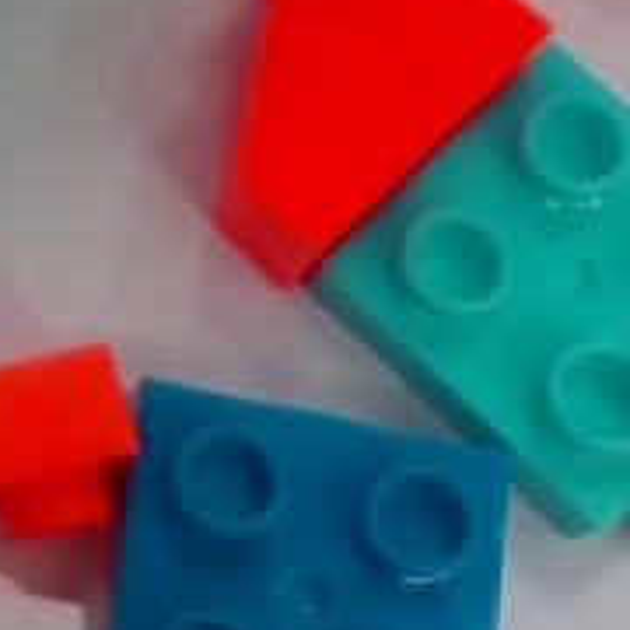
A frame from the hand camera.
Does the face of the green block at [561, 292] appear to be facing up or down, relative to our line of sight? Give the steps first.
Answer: Normal (right, down, forward): [0.18, -0.17, -0.97]
Result: up
